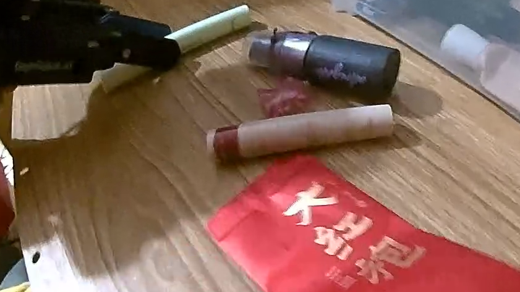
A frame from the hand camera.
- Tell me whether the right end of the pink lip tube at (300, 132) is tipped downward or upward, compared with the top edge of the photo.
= up
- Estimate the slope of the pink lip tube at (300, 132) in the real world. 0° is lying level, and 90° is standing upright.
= 1°
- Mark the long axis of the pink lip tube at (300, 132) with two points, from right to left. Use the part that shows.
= (394, 121) and (207, 149)
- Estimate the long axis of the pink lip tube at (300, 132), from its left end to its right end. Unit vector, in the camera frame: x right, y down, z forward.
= x=0.98, y=-0.15, z=-0.10
